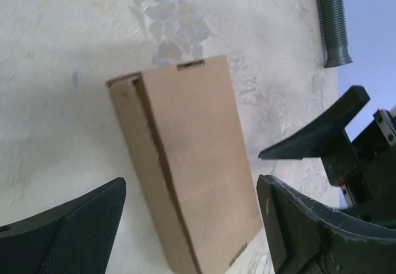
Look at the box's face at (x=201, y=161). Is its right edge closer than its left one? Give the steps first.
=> Normal (right, down, forward): (0.69, 0.01, -0.73)
Result: no
